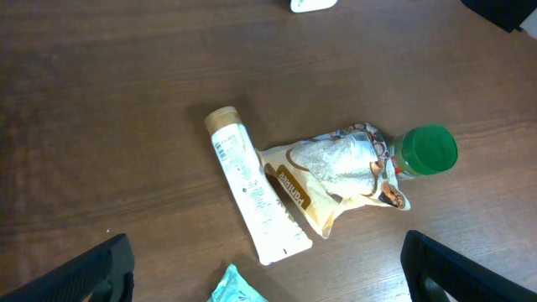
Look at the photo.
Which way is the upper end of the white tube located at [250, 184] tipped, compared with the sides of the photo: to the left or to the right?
To the left
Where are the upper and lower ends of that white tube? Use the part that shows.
[217, 110] and [284, 260]
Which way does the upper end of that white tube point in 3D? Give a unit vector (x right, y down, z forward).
[-0.42, -0.90, 0.15]
